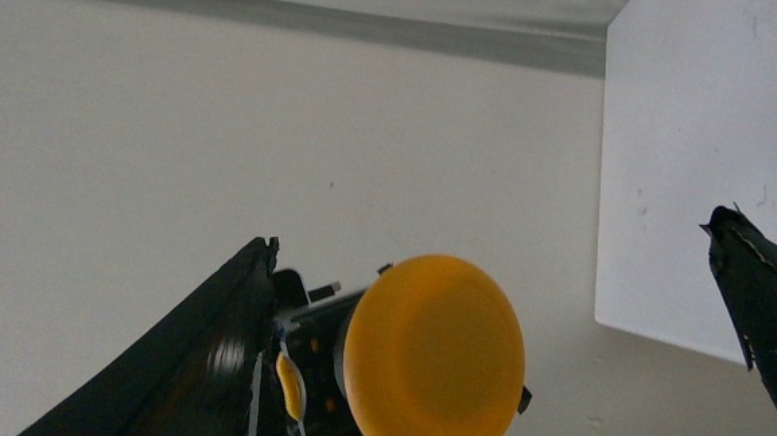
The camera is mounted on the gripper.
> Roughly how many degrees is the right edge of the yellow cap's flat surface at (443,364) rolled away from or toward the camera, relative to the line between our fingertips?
12 degrees away
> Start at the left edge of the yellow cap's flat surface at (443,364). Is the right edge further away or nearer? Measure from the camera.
Further away
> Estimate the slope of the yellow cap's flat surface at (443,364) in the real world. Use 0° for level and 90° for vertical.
81 degrees
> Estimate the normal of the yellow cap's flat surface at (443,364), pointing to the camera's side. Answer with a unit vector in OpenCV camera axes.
x=0.15, y=-0.14, z=-0.98
